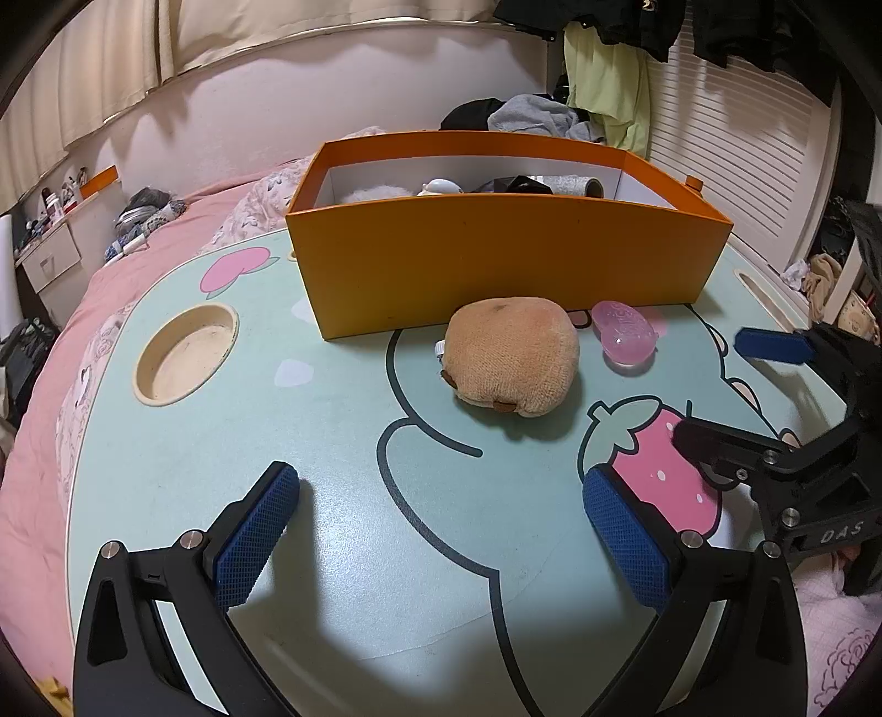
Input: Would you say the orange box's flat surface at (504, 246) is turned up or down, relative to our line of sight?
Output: Down.
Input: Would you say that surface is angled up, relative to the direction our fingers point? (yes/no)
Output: No.
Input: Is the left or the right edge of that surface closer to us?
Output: Left.
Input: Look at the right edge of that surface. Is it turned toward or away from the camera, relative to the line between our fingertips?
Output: Away.
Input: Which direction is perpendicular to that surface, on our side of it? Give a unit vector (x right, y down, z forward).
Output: x=0.17, y=0.74, z=-0.65
